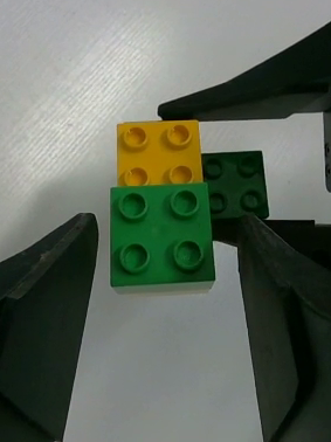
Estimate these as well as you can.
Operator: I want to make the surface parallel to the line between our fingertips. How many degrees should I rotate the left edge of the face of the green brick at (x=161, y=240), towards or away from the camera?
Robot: turn it away from the camera by 4 degrees
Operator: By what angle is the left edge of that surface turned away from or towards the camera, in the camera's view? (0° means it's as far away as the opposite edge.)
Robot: towards the camera by 1 degree
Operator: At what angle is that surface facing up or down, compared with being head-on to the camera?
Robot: up by 9 degrees
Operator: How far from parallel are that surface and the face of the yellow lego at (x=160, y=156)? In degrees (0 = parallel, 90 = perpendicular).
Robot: 2 degrees
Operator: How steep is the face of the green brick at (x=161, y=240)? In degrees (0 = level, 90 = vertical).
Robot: 23 degrees
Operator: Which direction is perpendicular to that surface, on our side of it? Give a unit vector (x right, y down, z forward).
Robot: x=0.03, y=-0.20, z=-0.98
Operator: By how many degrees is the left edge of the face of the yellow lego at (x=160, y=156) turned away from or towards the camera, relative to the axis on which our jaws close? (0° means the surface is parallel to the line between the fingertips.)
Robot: towards the camera by 3 degrees
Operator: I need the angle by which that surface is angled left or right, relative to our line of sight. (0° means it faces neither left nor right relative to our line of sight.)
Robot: 0 degrees
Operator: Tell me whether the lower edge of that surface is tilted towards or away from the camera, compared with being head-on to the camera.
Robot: towards the camera
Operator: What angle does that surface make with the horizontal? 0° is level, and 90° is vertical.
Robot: 24 degrees
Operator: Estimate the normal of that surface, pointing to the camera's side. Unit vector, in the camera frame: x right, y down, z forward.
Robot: x=0.00, y=-0.21, z=-0.98
